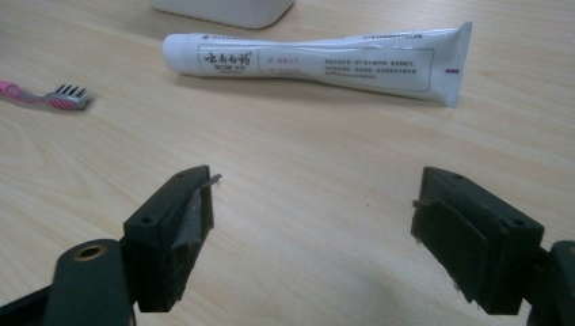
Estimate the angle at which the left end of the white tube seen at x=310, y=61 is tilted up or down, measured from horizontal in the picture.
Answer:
Up by 2°.
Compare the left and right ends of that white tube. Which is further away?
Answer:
The left end.
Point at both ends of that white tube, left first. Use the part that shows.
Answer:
x=163, y=55 and x=464, y=68
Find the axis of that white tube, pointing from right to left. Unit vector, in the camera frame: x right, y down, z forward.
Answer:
(-0.97, -0.11, 0.22)
